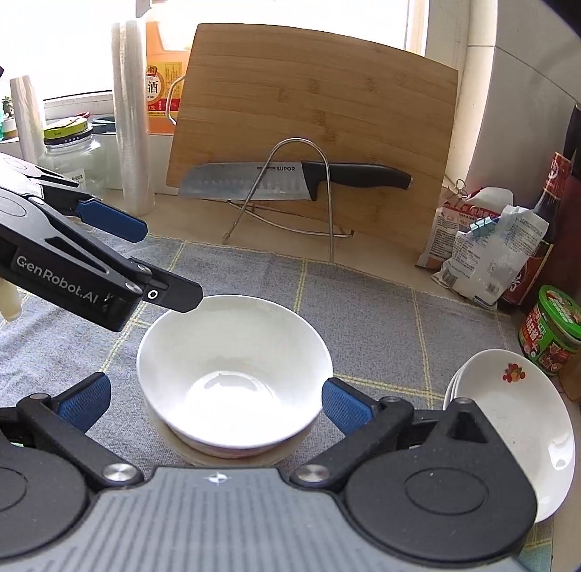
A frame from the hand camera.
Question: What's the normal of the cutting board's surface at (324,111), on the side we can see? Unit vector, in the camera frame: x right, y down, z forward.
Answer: (-0.15, 0.27, -0.95)

